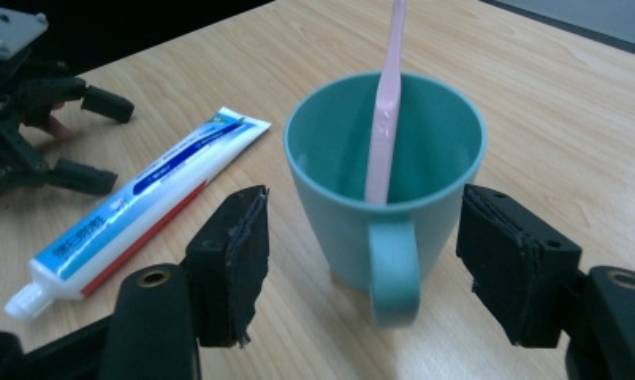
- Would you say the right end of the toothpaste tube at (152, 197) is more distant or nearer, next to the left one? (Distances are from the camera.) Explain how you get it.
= Ends: right (254, 108); left (14, 317)
Axis, left to right (right, down, forward): x=0.49, y=-0.66, z=0.57
Result: More distant
